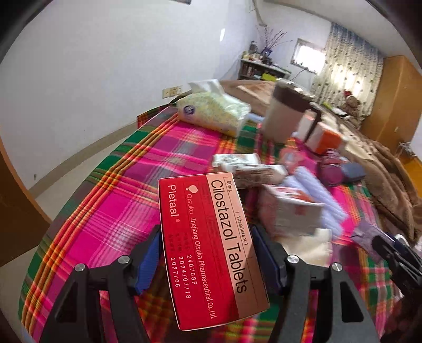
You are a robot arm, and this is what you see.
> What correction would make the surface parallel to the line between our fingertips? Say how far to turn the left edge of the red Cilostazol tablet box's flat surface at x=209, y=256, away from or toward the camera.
Turn it away from the camera by 5 degrees
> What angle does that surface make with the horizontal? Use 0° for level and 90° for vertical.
10 degrees
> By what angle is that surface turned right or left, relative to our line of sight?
Right by 6 degrees
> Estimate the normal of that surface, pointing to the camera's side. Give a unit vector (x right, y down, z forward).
x=0.11, y=-0.61, z=-0.78
